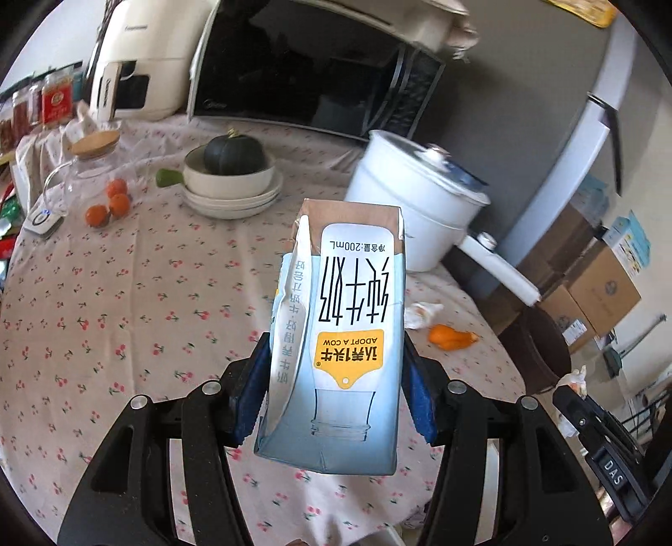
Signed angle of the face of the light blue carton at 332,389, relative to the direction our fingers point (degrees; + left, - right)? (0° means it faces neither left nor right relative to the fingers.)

1

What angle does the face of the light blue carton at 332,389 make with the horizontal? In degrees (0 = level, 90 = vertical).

27 degrees

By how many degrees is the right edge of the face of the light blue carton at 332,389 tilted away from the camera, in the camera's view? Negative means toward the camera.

-1

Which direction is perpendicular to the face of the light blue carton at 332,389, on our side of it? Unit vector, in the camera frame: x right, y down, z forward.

(0.00, -0.44, -0.90)

